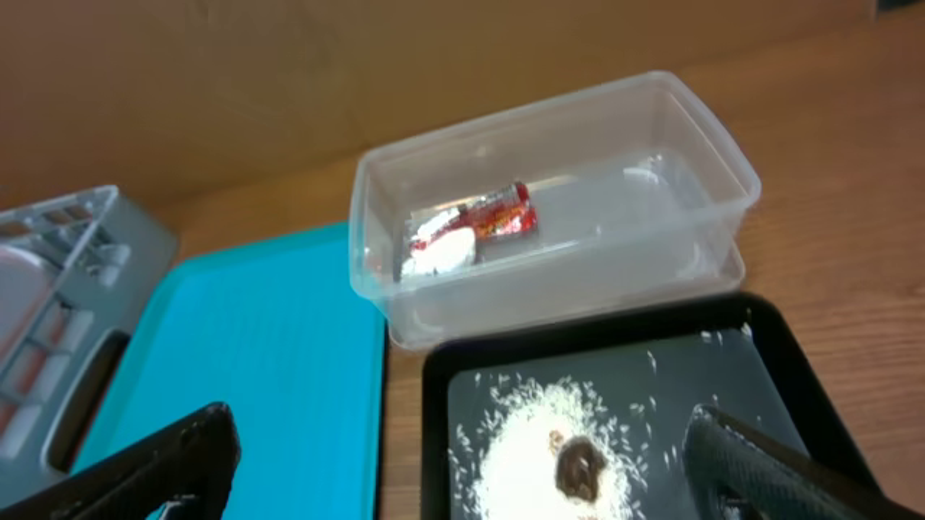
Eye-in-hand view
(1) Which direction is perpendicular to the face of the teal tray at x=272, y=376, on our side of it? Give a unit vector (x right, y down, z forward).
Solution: [-0.25, -0.62, -0.75]
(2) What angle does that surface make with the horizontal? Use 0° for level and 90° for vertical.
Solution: 0°
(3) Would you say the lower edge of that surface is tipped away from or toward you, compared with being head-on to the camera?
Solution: toward me
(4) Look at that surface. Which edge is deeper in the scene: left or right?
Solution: the left edge
